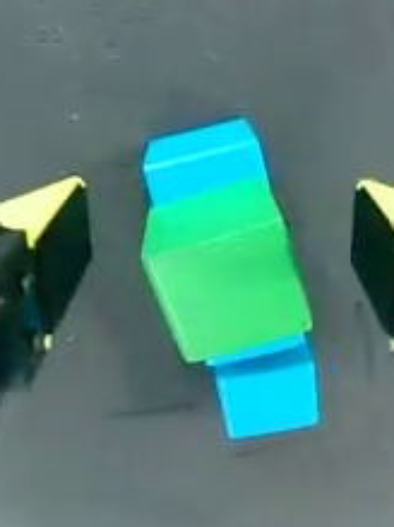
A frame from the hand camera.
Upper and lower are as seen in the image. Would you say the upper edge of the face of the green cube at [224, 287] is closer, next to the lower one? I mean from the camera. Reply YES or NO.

YES

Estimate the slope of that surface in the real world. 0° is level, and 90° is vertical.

1 degree

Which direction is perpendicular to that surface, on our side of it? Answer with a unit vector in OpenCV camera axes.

[0.01, 0.46, -0.89]

